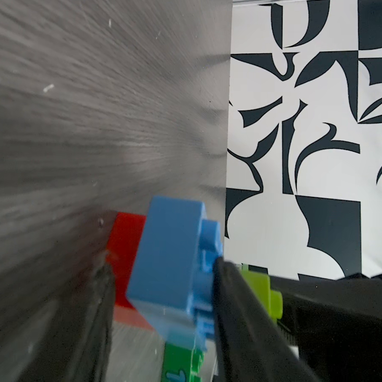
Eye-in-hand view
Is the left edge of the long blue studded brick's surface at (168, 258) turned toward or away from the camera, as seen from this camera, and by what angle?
7° away from the camera

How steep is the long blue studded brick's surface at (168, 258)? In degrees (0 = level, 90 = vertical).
86°

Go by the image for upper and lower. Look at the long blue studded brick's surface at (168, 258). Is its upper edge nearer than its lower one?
no

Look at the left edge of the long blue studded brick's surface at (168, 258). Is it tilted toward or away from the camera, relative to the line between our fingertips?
away from the camera

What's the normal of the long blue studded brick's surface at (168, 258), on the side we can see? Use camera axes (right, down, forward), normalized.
[-0.06, -0.47, -0.88]

